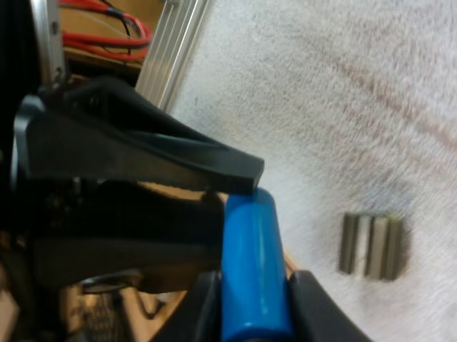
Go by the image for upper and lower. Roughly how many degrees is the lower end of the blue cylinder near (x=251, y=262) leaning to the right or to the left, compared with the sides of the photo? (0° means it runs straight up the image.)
To the right by 2°
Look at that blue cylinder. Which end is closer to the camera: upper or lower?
The lower end
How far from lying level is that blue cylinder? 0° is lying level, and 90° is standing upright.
33°
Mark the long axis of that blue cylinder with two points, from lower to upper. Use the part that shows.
(x=254, y=341) and (x=249, y=189)
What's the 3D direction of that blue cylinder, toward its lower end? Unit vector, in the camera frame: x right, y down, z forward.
[-0.03, 0.43, -0.90]
